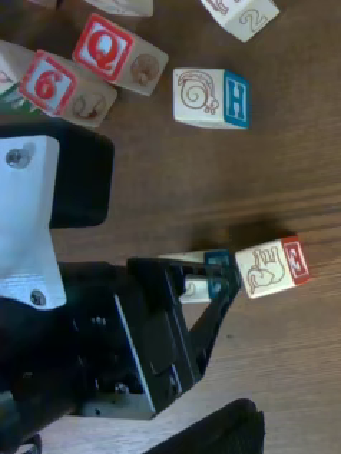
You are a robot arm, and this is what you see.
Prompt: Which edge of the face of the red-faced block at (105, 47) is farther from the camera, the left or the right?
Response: the left edge

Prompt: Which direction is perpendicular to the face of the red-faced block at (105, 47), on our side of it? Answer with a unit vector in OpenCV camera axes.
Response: (-0.55, 0.06, -0.84)

